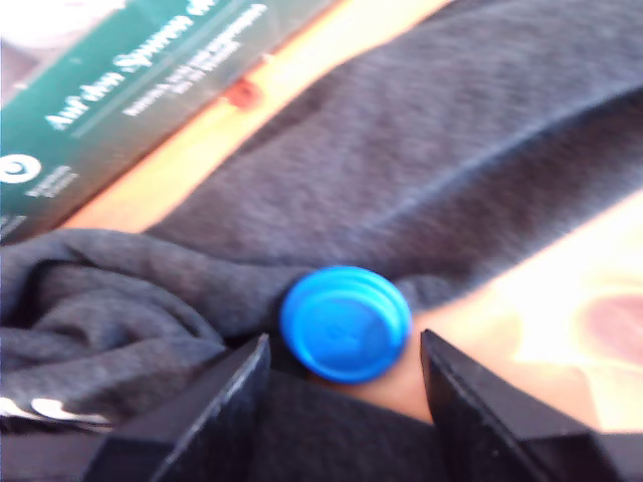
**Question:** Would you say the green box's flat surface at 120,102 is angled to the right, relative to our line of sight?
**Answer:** yes

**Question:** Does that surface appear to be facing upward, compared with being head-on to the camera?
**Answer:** no

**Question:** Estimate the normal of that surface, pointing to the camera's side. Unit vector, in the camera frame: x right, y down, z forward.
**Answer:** x=0.51, y=0.79, z=-0.34

